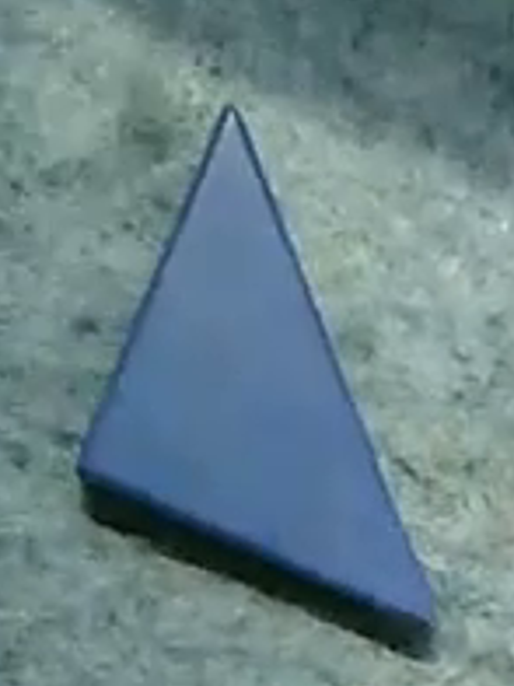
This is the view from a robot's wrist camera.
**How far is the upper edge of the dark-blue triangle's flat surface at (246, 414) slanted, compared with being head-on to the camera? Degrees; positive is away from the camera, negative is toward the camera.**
6

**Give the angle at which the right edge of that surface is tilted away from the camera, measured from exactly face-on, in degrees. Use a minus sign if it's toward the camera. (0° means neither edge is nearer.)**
7

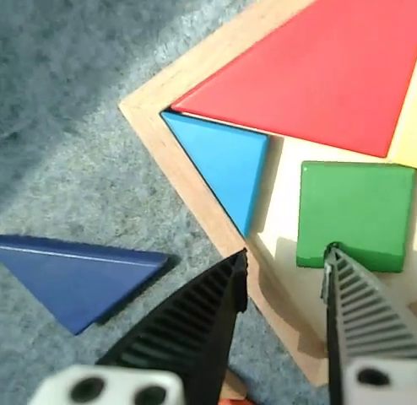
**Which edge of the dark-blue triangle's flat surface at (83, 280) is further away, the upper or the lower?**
the lower edge

